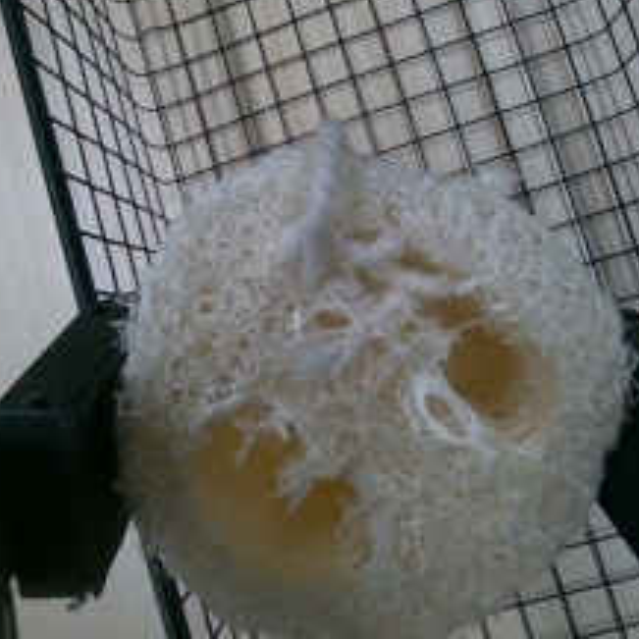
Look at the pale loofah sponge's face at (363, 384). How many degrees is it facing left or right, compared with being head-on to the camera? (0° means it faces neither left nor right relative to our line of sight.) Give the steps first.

Normal (right, down, forward): [0.01, 0.19, -0.98]
Result: 4 deg right

